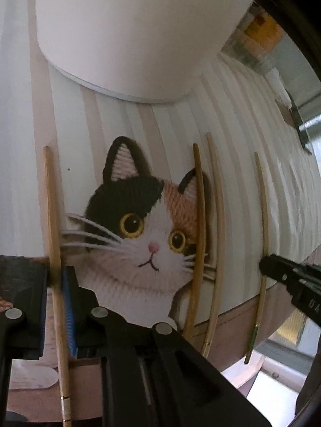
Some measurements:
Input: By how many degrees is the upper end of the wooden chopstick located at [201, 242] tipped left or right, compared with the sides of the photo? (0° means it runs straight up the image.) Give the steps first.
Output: Ends: upper [194, 143]; lower [185, 340]
Result: 3° right.
